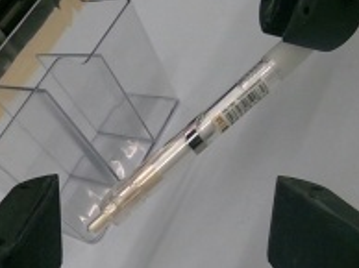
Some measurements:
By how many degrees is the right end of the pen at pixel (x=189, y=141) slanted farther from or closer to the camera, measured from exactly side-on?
farther by 2°
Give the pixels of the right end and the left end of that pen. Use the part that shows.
(x=303, y=43) and (x=88, y=228)
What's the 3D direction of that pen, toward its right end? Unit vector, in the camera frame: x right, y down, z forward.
(0.76, -0.65, 0.02)
